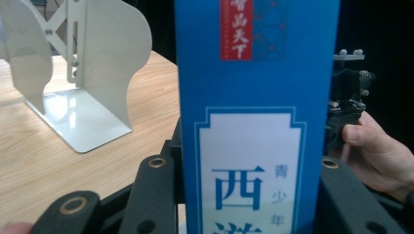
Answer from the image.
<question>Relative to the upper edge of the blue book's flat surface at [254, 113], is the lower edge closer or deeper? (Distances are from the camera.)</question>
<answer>deeper</answer>
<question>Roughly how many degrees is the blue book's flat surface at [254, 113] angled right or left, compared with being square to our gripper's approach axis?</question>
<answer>3° left</answer>
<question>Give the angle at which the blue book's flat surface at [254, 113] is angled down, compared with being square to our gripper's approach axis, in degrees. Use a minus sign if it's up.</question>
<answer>0</answer>
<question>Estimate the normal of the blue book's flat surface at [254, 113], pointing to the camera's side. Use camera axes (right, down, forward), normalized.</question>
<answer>x=-0.06, y=0.31, z=-0.95</answer>
